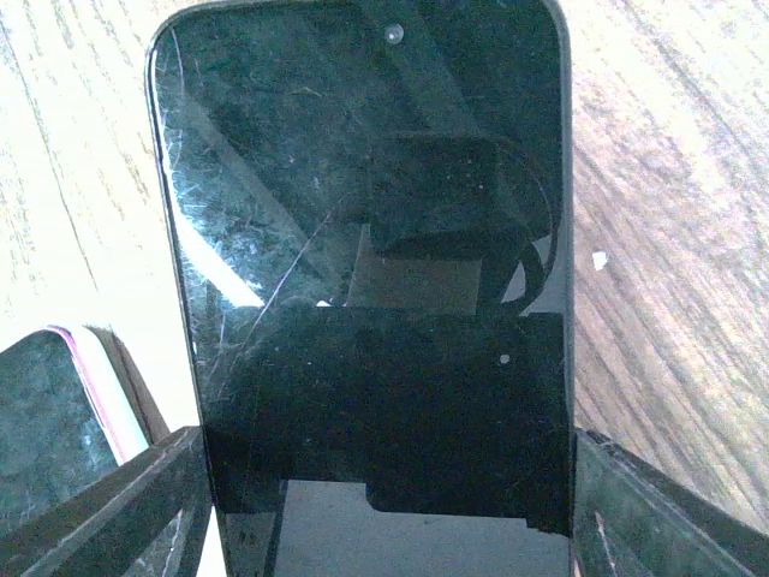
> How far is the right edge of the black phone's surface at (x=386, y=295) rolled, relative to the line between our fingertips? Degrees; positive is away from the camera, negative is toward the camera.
-3
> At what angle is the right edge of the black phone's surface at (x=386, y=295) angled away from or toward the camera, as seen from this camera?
3 degrees toward
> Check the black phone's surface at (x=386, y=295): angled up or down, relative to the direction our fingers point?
up
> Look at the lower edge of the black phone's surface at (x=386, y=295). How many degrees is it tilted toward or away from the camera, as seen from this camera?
10 degrees away
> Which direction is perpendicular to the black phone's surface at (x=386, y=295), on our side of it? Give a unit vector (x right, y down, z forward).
[-0.06, 0.16, -0.98]
